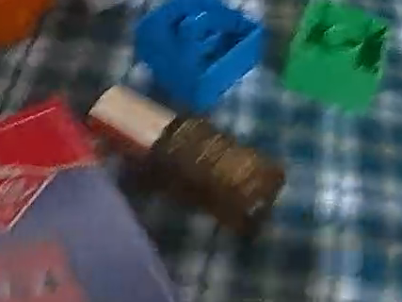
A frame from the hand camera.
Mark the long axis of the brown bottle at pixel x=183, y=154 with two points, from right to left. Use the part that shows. x=270, y=208 and x=95, y=102
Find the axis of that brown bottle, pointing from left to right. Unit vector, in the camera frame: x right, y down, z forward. (0.83, 0.48, -0.27)
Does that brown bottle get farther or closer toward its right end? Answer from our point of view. Closer.
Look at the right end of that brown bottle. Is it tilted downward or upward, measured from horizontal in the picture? Down.
